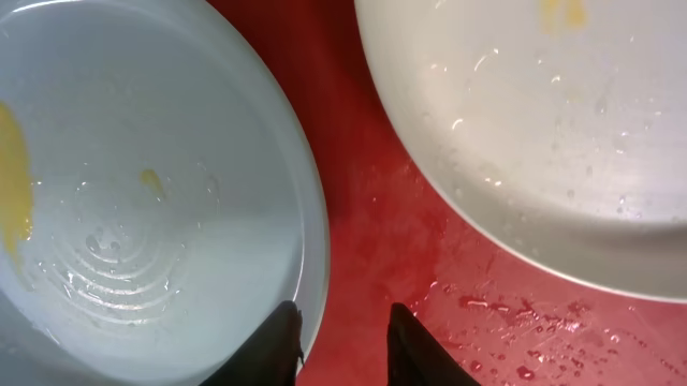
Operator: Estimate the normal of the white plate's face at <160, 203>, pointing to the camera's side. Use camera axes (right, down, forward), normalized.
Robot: [-0.13, 0.24, -0.96]
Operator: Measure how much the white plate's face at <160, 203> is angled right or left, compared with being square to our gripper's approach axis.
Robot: left by 8°
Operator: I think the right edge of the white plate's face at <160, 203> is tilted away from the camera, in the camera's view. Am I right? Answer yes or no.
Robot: no
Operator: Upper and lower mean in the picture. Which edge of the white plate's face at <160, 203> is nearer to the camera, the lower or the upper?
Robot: upper
